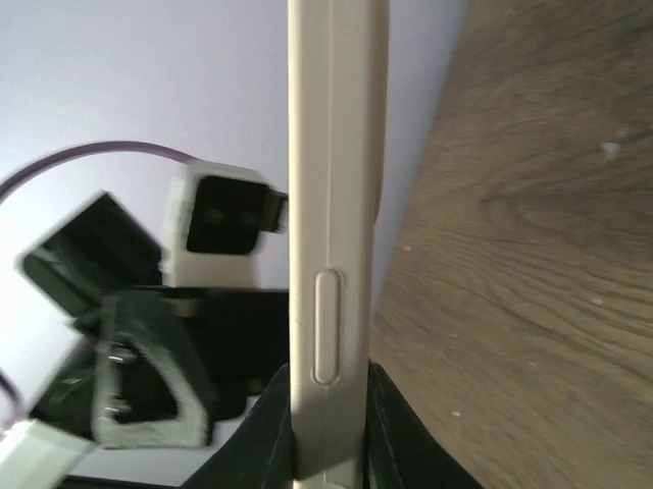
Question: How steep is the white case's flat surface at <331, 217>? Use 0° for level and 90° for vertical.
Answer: 80 deg

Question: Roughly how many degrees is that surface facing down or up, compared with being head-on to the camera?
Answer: 7 deg down

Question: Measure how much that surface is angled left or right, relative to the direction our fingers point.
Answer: 1 deg right

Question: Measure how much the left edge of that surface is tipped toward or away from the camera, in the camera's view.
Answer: 1 deg toward

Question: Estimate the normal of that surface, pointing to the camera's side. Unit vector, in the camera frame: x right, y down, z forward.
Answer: x=0.01, y=0.19, z=-0.98

